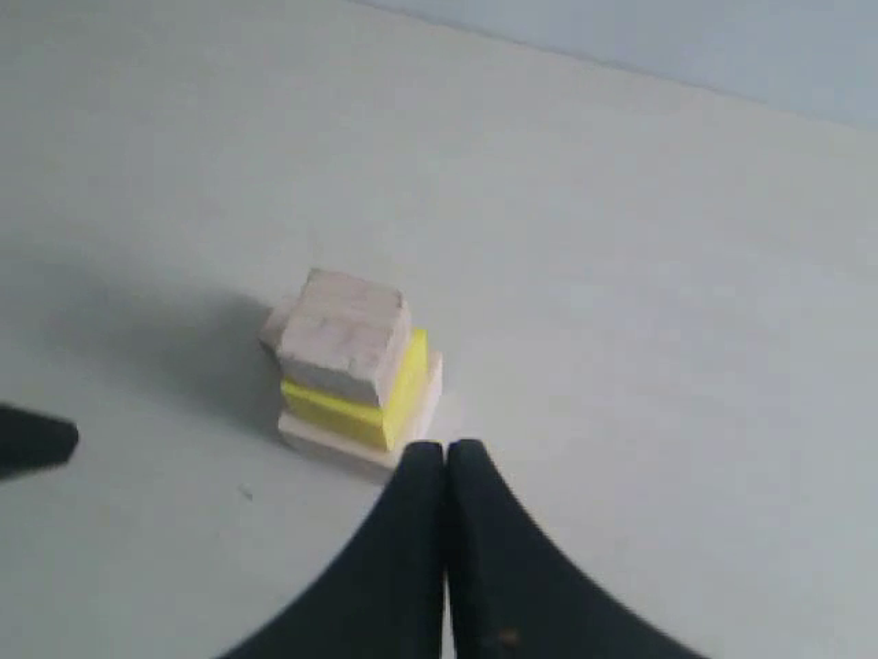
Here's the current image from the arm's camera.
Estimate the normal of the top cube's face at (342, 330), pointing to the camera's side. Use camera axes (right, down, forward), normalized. [-0.05, -0.43, -0.90]
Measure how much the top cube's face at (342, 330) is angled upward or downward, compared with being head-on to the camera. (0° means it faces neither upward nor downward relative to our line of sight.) up by 26 degrees
